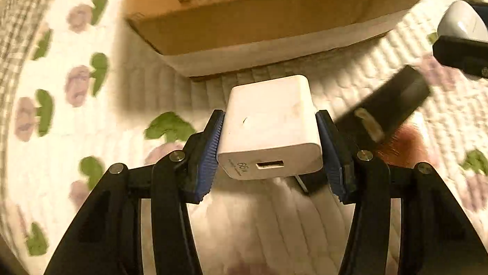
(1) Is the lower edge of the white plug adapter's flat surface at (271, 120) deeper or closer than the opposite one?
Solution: Closer
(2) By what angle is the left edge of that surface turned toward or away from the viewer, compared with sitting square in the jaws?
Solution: 12 degrees away from the viewer
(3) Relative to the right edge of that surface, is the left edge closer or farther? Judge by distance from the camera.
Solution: Farther
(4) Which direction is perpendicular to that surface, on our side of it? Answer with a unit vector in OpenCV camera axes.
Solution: (-0.28, -0.54, -0.80)
